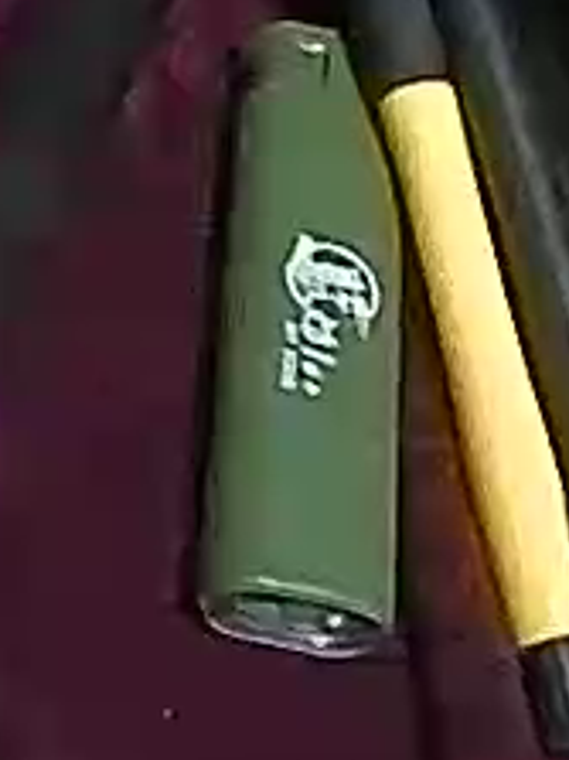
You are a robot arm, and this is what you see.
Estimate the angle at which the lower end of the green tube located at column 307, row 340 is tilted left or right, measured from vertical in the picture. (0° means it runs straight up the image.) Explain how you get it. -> Ends: lower column 296, row 655; upper column 316, row 25
Result: 2° left.
